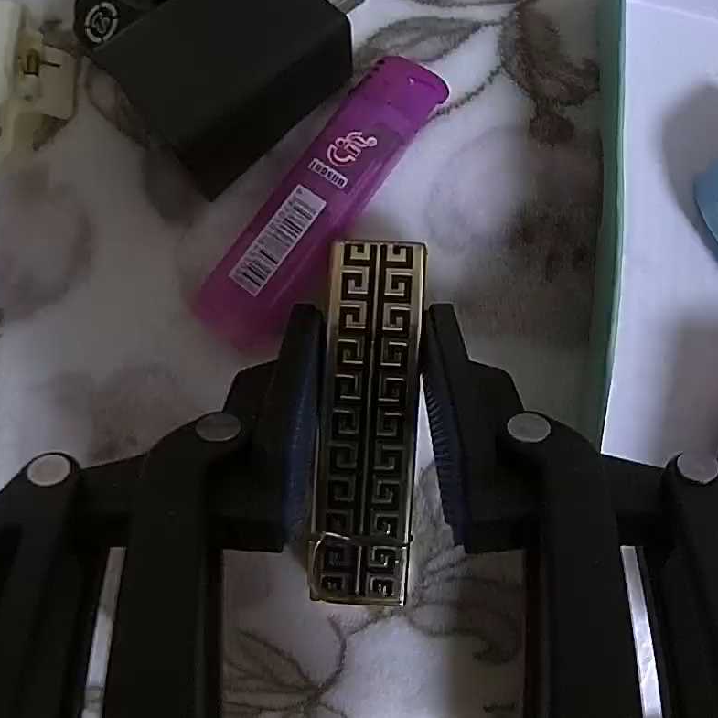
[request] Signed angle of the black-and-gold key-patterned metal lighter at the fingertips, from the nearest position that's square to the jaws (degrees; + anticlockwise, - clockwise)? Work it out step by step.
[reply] Ends: upper [385, 240]; lower [353, 606]
Axis, lower to upper (right, down, forward): (0.09, -1.00, 0.00)
Fingers: (0.01, -0.56, 0.83)
Result: -6
